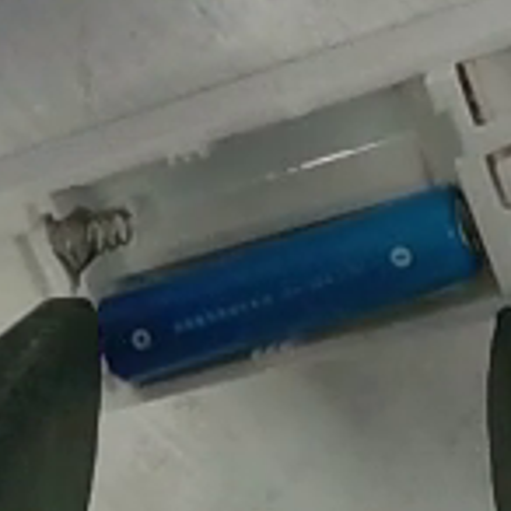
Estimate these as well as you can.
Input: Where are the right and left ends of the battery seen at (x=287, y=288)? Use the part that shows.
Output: (x=471, y=229) and (x=101, y=349)
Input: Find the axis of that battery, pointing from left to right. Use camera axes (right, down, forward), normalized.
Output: x=0.93, y=-0.31, z=-0.20
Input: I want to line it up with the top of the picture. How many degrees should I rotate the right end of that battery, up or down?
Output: Turn it down by 18 degrees
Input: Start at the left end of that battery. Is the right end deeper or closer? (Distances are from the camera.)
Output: Closer
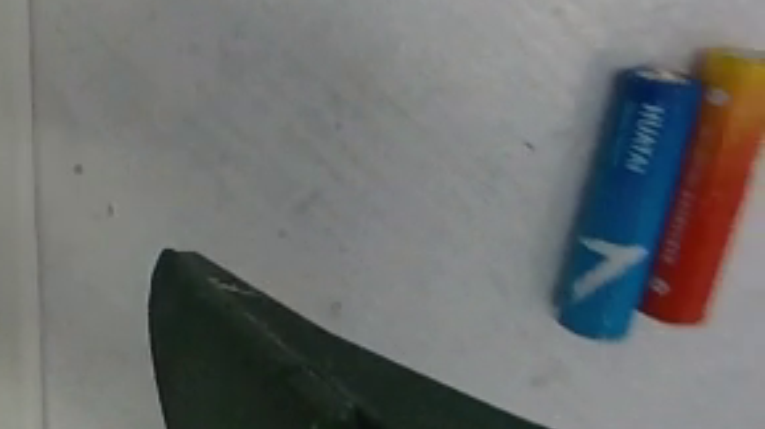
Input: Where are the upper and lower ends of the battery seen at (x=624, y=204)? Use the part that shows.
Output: (x=667, y=69) and (x=583, y=335)
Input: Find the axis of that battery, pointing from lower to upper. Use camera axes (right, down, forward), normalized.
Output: x=0.21, y=-0.92, z=-0.33
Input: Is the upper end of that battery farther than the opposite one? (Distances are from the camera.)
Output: No
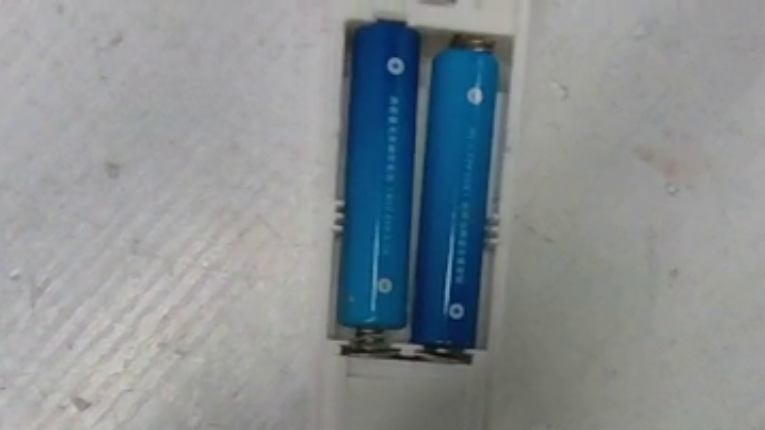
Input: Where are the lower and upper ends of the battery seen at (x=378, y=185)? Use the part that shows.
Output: (x=372, y=331) and (x=385, y=21)
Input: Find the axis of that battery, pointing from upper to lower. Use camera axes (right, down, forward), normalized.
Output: x=-0.04, y=0.97, z=-0.24
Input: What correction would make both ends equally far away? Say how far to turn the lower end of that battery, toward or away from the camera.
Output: Turn it away from the camera by 16 degrees
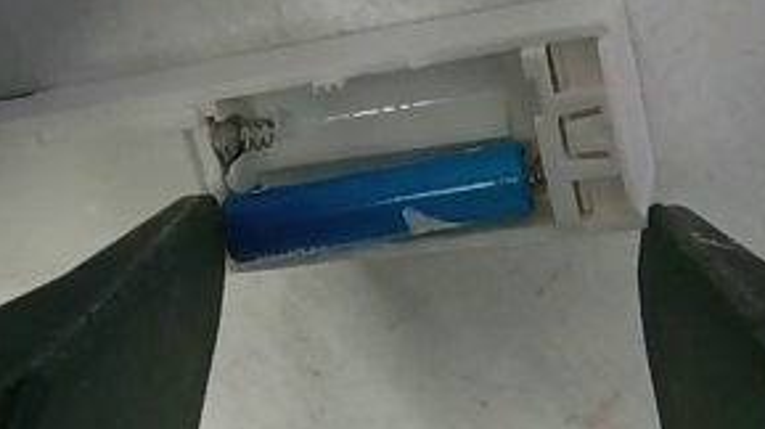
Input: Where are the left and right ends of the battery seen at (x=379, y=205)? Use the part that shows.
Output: (x=225, y=231) and (x=531, y=179)
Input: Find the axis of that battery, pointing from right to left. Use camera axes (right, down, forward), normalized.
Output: x=-0.96, y=0.16, z=0.21
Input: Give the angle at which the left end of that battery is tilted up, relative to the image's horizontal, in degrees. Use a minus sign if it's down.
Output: -10
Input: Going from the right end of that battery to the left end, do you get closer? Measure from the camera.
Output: No
